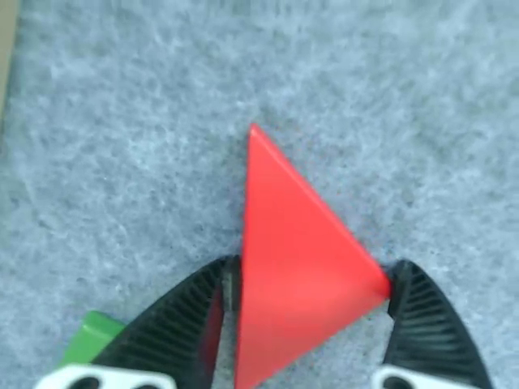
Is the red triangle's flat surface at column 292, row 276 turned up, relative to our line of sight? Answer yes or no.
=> No.
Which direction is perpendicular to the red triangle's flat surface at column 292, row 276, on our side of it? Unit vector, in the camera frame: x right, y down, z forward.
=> x=-0.01, y=0.33, z=-0.94
